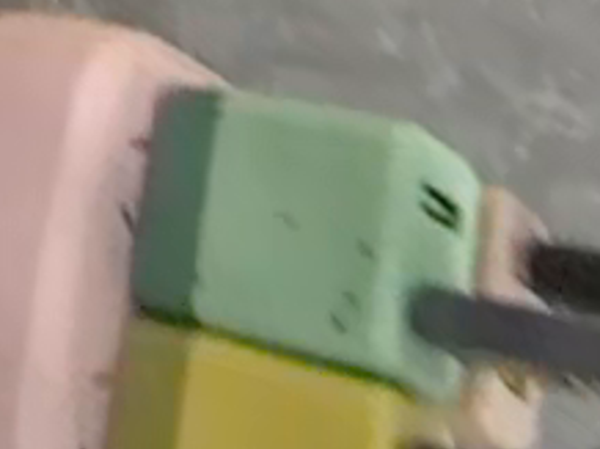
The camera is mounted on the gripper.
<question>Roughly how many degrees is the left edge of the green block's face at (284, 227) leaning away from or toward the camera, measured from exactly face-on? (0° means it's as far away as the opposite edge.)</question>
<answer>Away by 28°.</answer>
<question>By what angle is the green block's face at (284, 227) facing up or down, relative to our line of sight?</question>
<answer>Up by 16°.</answer>
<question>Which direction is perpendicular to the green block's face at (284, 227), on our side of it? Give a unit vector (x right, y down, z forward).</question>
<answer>x=-0.45, y=-0.25, z=-0.86</answer>
